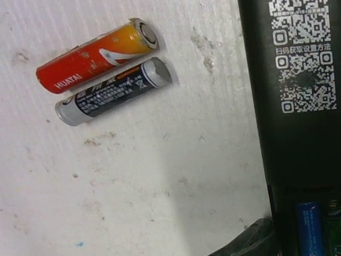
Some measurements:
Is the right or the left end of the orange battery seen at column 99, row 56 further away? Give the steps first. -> Ends: right column 152, row 30; left column 41, row 84
Axis, left to right (right, down, forward): (0.80, -0.39, -0.46)
Result: the left end
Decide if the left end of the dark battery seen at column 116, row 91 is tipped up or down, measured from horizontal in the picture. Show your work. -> Ends: left column 59, row 117; right column 167, row 67
Result: down
